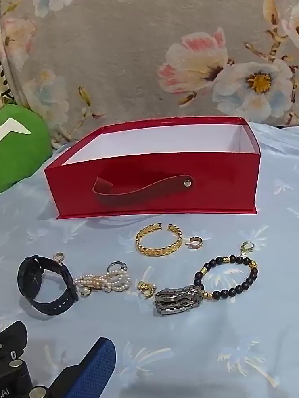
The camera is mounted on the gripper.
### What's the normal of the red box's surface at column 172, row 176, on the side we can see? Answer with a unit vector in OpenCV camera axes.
[-0.21, 0.50, -0.84]

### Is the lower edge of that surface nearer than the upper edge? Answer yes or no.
No.

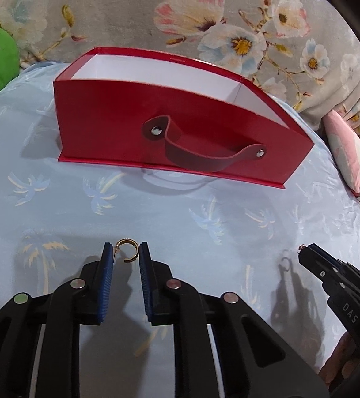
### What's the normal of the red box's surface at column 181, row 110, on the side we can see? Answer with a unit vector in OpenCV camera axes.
[0.14, 0.81, -0.58]

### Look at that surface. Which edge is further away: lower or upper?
Lower.

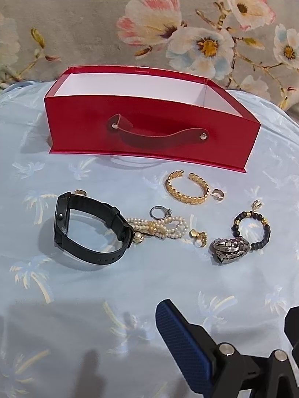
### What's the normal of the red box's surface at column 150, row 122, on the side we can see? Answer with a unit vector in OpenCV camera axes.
[0.07, 0.70, -0.71]

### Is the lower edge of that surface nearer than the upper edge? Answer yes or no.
No.

